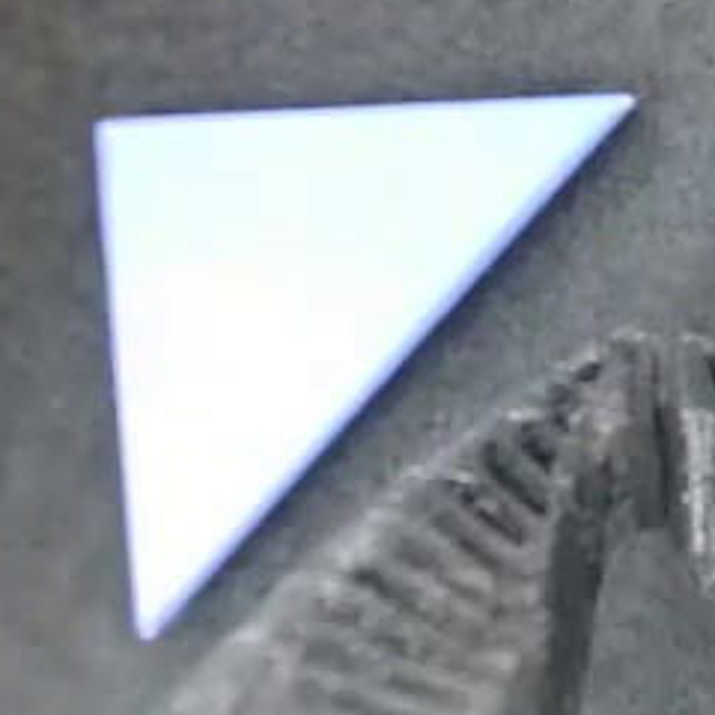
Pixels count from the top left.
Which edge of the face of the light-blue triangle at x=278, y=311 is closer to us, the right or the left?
Right
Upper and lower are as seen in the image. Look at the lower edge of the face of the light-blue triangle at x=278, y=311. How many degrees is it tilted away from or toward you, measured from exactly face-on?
Away by 4°
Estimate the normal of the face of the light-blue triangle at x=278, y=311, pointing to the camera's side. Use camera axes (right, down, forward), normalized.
[-0.24, 0.10, -0.97]
